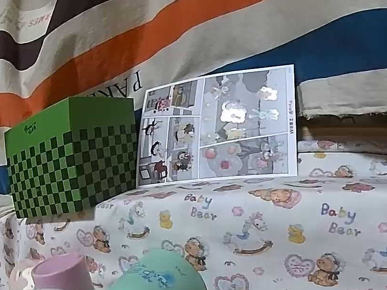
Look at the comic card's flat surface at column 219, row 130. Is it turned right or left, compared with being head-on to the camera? left
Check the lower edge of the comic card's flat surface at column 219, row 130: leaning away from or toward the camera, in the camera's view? toward
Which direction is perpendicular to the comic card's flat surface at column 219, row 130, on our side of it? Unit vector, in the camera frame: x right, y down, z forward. [-0.39, -0.30, -0.87]
